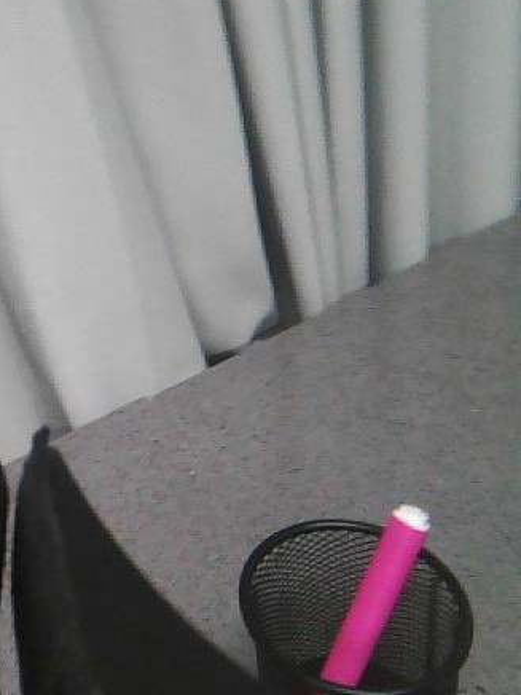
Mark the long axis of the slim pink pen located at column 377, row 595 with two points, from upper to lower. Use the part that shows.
column 415, row 506 and column 337, row 687
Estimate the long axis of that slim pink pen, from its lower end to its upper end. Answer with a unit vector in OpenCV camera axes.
x=0.37, y=-0.93, z=-0.06
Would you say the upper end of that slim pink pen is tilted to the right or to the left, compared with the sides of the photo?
To the right.
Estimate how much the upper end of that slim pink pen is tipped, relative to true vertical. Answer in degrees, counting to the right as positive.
25
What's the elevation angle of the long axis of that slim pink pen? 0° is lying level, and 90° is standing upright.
51 degrees.
